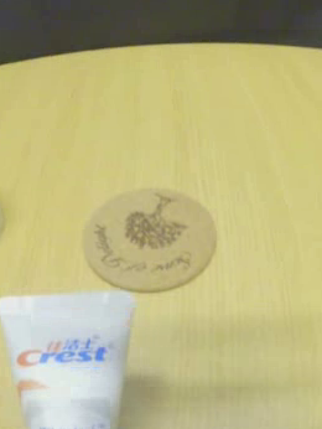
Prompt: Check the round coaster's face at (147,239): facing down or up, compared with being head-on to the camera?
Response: up

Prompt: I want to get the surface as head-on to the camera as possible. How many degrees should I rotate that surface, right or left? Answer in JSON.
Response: {"turn": "right", "degrees": 5}

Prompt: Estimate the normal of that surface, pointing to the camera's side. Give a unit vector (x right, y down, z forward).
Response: [-0.04, -0.68, -0.73]

